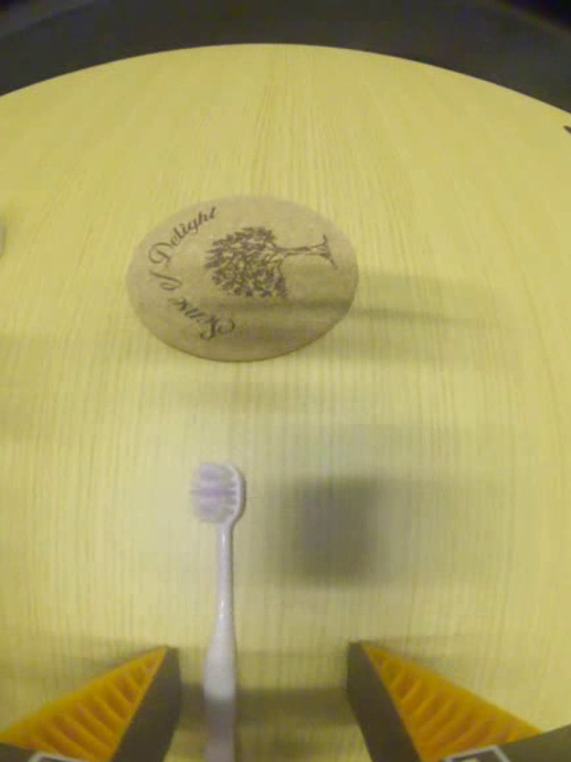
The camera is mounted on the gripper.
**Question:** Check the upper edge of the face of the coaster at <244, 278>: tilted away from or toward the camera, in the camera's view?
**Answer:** Away

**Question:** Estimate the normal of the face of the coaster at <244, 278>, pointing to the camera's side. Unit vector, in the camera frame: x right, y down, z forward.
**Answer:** x=0.08, y=-0.37, z=-0.92

